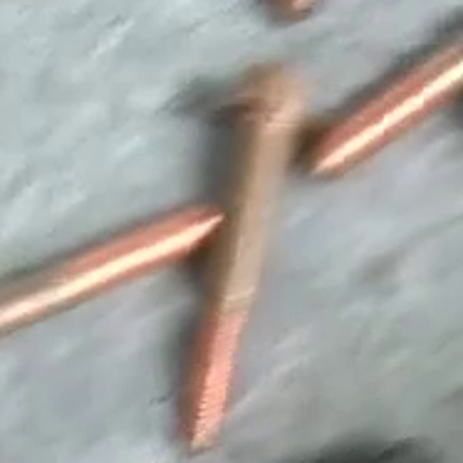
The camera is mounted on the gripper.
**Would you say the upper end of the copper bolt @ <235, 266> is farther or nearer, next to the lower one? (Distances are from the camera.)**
Farther.

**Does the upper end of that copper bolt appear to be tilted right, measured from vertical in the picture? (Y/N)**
Y

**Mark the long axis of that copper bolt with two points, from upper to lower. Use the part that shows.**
<285, 67> and <190, 449>

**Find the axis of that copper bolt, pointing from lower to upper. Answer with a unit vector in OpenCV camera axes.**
[0.21, -0.94, 0.28]

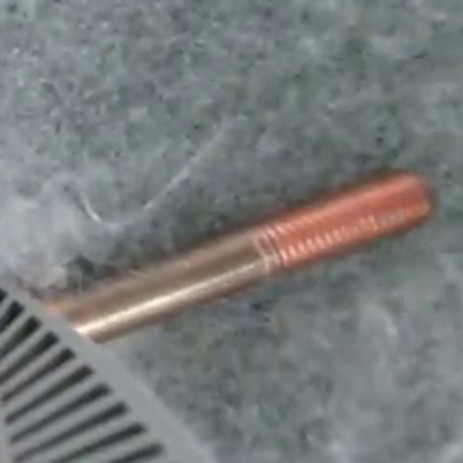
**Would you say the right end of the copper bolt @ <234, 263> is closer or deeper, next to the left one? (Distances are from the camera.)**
Deeper.

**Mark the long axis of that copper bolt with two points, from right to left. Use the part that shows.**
<431, 188> and <60, 329>

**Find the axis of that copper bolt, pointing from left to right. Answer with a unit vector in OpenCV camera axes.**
[0.88, -0.37, 0.31]

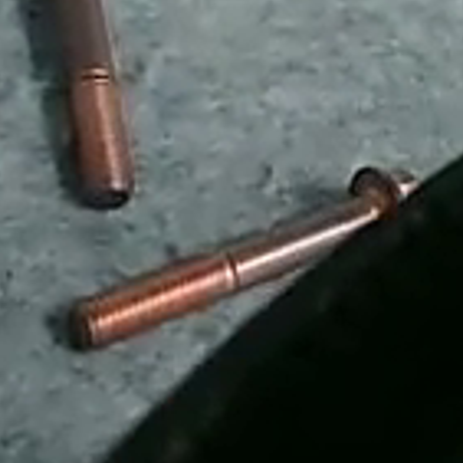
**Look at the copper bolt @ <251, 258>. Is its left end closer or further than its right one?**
Closer.

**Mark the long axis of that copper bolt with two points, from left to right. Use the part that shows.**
<70, 339> and <417, 183>

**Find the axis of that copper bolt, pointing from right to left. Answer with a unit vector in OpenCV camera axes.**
[-0.81, 0.33, -0.49]

